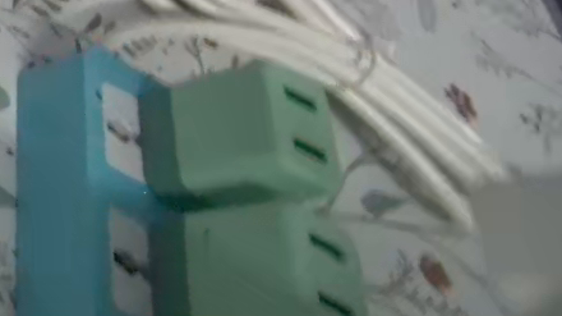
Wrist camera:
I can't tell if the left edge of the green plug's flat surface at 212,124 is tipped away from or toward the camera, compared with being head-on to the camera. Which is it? away
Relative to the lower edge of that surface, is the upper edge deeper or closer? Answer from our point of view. deeper
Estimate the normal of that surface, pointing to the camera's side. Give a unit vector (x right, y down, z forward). (-0.58, -0.36, -0.73)
